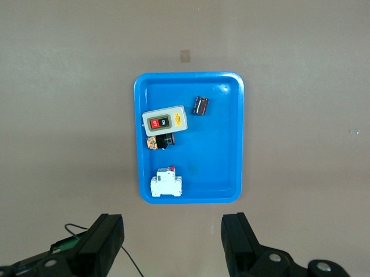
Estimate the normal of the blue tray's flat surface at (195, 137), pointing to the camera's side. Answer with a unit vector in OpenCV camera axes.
(-0.02, 0.17, -0.98)

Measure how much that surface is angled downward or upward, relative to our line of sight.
9° down

